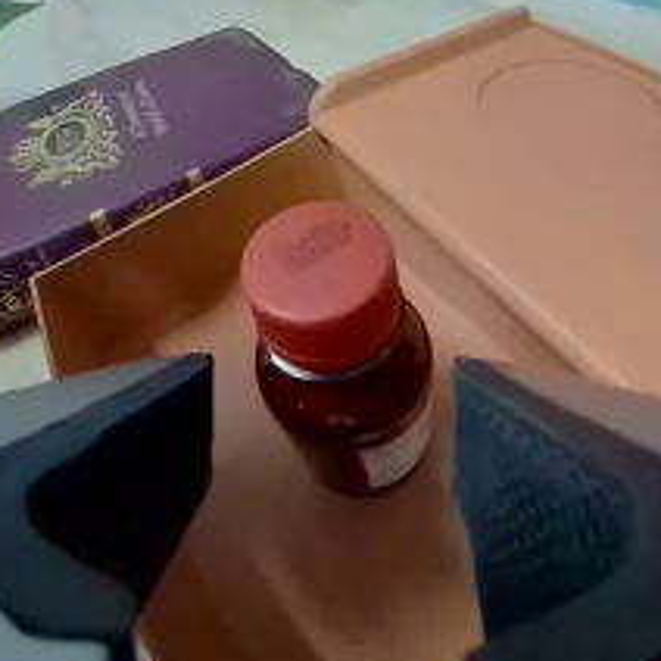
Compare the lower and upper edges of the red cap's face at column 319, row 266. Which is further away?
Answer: The upper edge.
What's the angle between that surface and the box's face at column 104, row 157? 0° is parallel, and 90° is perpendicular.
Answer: 4 deg.
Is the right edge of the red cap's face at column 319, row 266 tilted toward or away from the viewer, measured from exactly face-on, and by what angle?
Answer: Toward the viewer by 8 deg.
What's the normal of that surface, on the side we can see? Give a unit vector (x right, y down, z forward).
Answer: (-0.09, -0.44, -0.89)
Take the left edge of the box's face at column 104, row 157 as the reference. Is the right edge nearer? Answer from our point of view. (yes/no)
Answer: Yes.
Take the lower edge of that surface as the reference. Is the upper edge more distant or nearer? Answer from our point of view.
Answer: More distant.
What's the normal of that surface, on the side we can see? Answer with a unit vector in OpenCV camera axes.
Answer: (-0.09, -0.50, -0.86)
